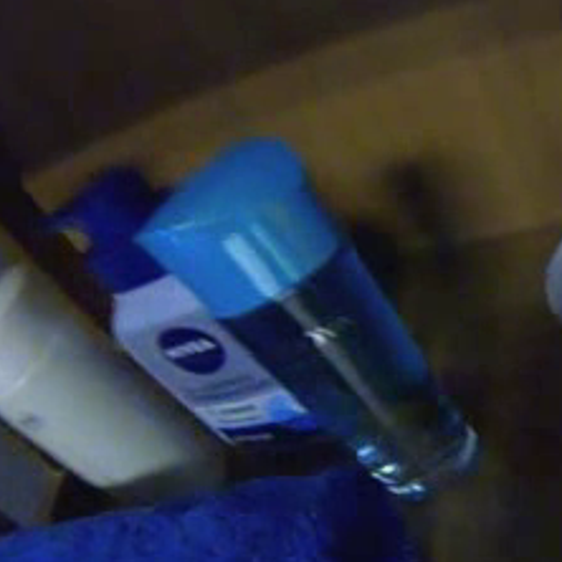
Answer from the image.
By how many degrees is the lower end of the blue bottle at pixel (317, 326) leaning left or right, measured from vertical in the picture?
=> Right by 39 degrees.
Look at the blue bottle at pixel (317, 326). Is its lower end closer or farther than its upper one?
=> Farther.
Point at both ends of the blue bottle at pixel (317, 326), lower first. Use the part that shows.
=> (451, 481) and (195, 170)
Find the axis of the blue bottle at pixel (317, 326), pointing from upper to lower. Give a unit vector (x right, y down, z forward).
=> x=0.51, y=0.69, z=0.52
